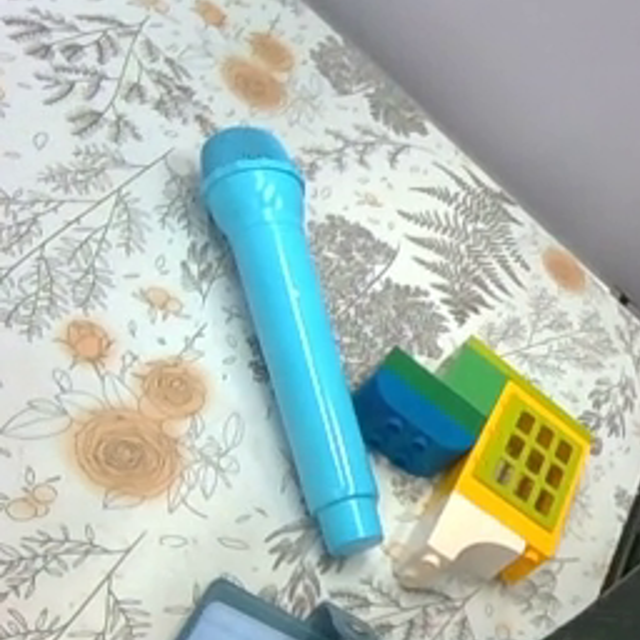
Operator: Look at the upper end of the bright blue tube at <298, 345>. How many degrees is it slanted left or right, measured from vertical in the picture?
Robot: 16° left
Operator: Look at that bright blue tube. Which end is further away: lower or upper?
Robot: the upper end
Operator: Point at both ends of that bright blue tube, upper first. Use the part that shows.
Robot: <235, 127> and <359, 552>
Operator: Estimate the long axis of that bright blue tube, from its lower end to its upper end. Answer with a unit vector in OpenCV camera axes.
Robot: x=-0.23, y=-0.87, z=0.44
